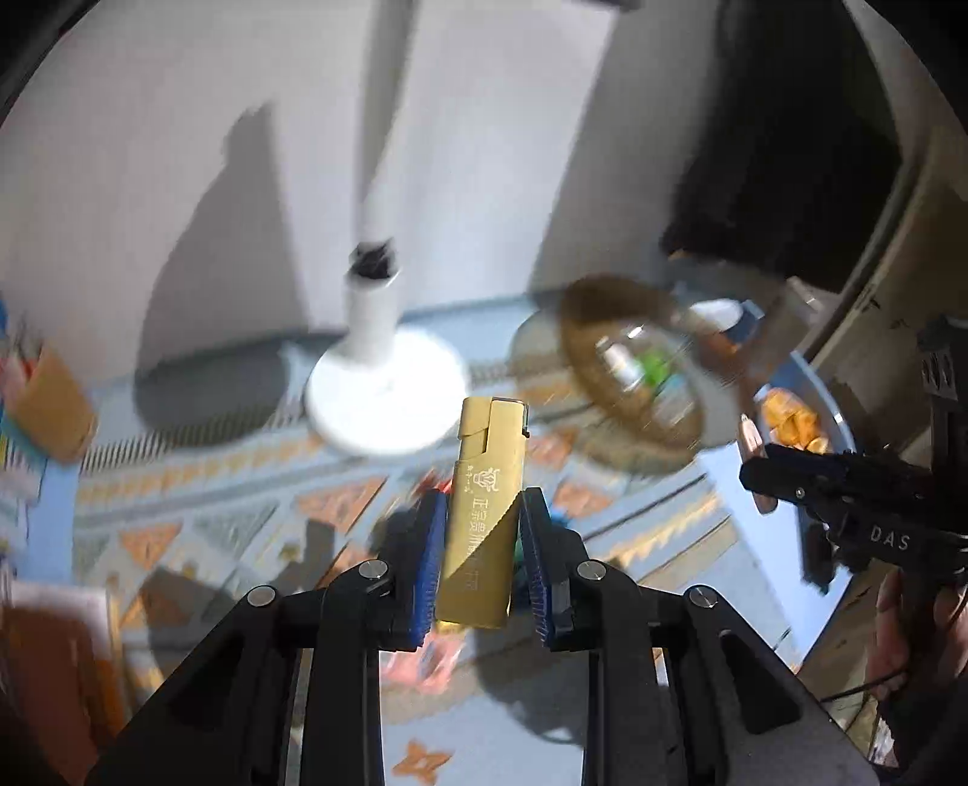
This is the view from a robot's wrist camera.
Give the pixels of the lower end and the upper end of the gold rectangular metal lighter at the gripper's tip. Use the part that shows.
(470, 630) and (500, 397)
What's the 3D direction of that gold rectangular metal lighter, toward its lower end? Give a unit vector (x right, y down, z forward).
[-0.12, 0.91, -0.40]
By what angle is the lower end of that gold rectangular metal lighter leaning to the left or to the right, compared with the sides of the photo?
left by 7°
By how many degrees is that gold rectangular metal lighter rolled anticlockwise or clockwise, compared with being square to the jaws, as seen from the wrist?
clockwise by 9°
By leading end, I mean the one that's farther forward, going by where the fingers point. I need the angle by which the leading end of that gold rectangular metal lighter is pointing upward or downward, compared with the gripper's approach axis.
up by 53°
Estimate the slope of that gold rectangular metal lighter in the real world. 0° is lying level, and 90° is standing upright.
17°
